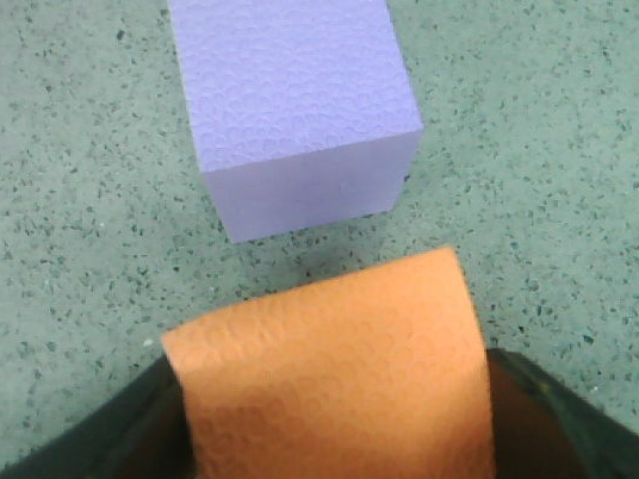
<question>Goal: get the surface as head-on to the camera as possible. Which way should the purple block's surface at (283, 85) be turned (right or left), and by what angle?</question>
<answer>Turn it 3 deg right.</answer>
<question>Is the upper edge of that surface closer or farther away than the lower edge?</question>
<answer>Farther away.</answer>
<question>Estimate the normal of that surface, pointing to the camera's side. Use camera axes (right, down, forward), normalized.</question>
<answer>[0.01, -0.30, -0.95]</answer>
